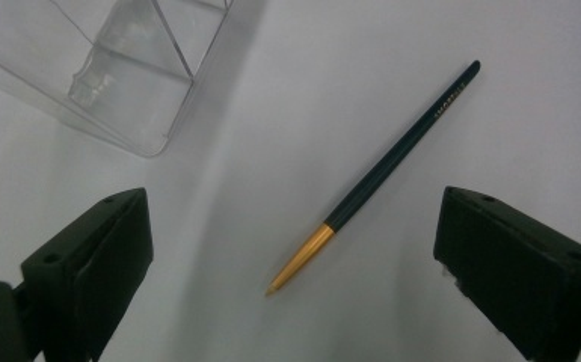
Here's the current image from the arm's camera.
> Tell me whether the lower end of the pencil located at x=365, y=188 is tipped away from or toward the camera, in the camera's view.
toward the camera
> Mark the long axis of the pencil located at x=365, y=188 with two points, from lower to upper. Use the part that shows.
x=266, y=295 and x=480, y=62
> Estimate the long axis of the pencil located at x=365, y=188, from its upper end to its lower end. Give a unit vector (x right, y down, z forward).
x=-0.68, y=0.70, z=-0.20
